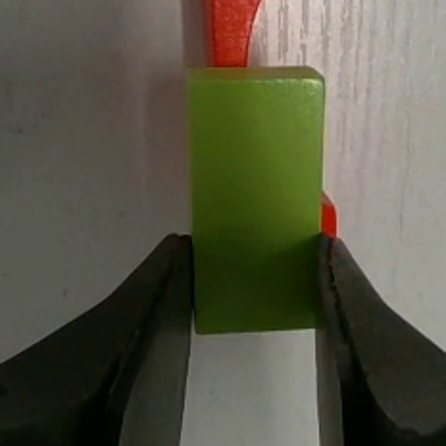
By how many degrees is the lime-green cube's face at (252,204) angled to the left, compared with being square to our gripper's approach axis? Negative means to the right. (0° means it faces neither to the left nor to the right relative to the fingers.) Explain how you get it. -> Normal (right, down, forward): (-0.01, 0.33, -0.94)
Fingers: (0.06, -0.82, 0.57)
Result: -5
